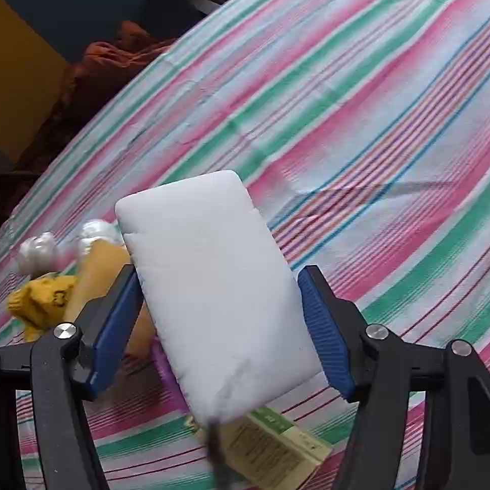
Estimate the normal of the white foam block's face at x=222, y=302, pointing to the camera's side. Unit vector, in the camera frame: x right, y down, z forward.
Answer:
x=0.20, y=-0.35, z=-0.91
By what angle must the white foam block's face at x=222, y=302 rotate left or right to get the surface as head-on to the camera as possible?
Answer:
Turn it left by 8°
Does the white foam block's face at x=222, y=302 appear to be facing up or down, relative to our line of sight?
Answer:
Up
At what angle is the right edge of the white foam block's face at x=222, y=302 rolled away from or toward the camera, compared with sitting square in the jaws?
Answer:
Away from the camera by 7°
